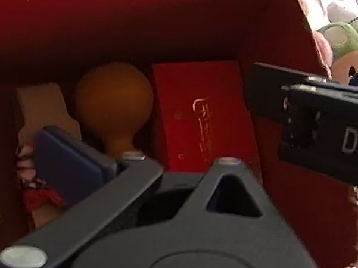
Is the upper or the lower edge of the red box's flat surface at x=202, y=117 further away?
upper

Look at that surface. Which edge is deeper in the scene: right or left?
right

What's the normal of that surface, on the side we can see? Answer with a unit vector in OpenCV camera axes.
(0.43, -0.34, -0.84)

